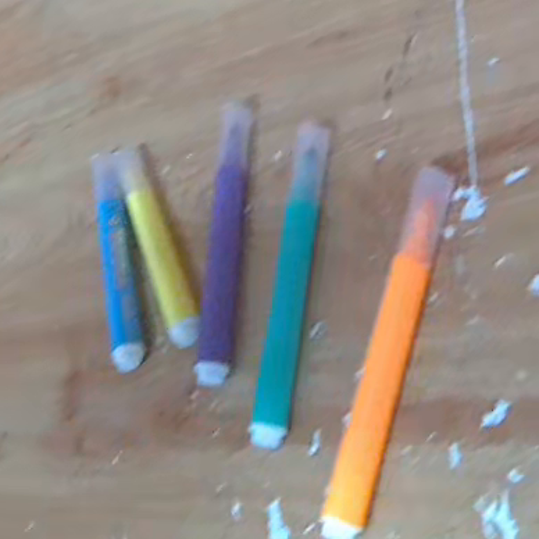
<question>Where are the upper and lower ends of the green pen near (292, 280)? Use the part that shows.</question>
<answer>(316, 122) and (267, 449)</answer>
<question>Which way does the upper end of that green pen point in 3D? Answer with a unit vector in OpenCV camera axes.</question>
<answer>(0.16, -0.93, 0.32)</answer>
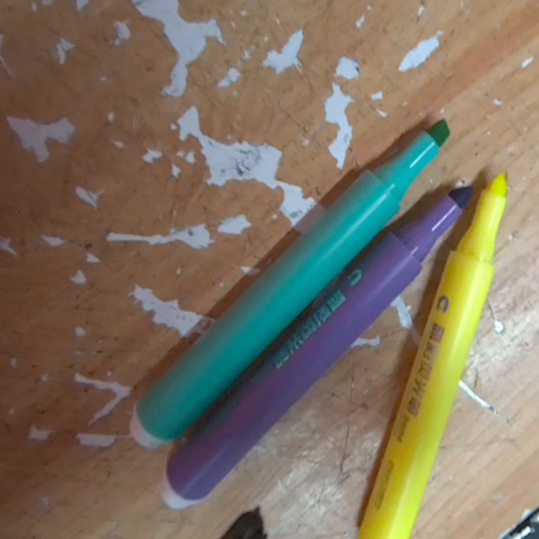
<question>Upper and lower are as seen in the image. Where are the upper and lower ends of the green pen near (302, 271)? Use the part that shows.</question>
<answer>(446, 124) and (137, 441)</answer>
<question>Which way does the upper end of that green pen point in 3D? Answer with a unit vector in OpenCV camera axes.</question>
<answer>(0.70, -0.70, -0.16)</answer>
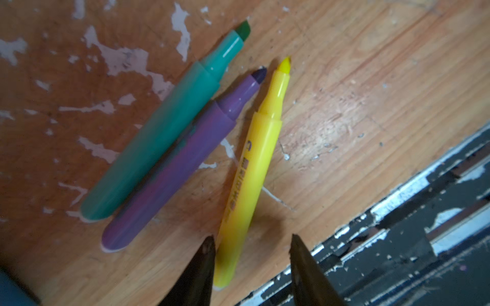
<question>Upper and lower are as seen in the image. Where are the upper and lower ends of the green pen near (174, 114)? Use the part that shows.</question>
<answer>(248, 23) and (86, 221)</answer>
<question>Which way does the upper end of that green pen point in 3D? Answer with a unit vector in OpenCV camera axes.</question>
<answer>(0.69, -0.70, -0.18)</answer>
